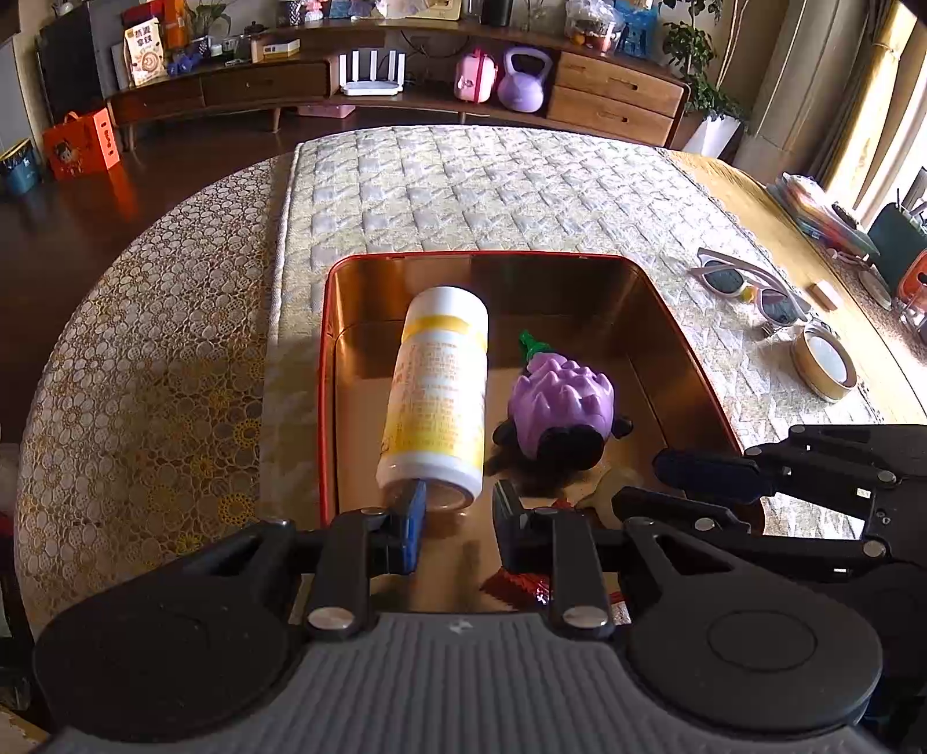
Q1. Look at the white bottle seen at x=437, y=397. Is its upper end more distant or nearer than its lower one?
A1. more distant

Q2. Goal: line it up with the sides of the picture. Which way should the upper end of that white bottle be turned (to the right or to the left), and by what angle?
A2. turn it left by 5°

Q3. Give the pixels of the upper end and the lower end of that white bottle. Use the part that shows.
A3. x=447, y=286 and x=428, y=508

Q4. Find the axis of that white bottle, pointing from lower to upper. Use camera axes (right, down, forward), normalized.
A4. (0.04, -0.81, 0.58)

